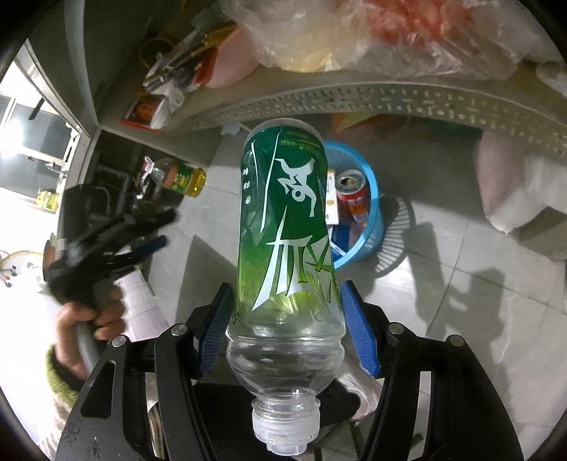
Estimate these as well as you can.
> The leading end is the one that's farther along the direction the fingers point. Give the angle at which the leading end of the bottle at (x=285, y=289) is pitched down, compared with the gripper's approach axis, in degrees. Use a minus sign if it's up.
-57
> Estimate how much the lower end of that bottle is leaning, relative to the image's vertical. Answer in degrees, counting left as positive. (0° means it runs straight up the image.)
-1
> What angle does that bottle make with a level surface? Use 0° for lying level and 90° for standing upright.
5 deg
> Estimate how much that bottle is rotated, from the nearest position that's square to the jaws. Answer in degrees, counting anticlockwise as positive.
2
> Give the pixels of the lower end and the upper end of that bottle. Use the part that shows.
(x=290, y=455) and (x=282, y=118)
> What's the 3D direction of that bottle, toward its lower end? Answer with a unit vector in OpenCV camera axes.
[0.02, 0.94, -0.33]
